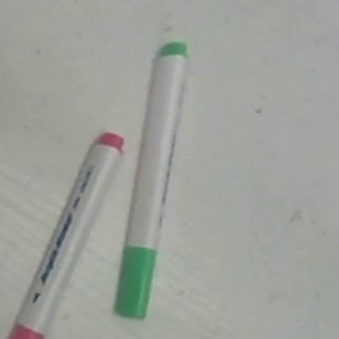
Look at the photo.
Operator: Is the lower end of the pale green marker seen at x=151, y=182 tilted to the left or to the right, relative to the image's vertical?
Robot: To the left
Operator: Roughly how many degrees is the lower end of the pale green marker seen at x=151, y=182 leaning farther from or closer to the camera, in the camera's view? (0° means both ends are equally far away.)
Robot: Closer to the camera by 12 degrees
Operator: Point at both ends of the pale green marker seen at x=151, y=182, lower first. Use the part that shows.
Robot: x=129, y=317 and x=174, y=42
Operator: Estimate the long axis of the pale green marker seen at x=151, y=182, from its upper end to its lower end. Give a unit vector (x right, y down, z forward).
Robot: [-0.14, 0.96, -0.22]
